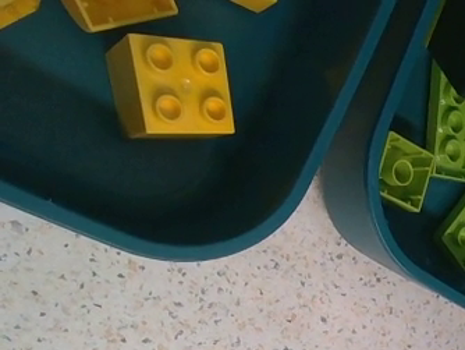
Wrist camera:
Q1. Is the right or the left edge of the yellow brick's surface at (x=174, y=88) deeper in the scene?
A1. right

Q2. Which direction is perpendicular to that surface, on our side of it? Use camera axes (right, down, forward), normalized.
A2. [0.33, -0.03, -0.94]

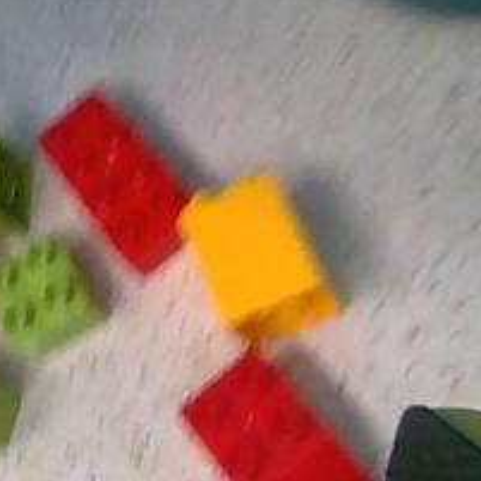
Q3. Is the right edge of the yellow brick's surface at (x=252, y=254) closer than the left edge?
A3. yes

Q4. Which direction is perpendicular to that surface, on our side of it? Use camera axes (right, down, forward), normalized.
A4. [-0.27, -0.31, -0.91]

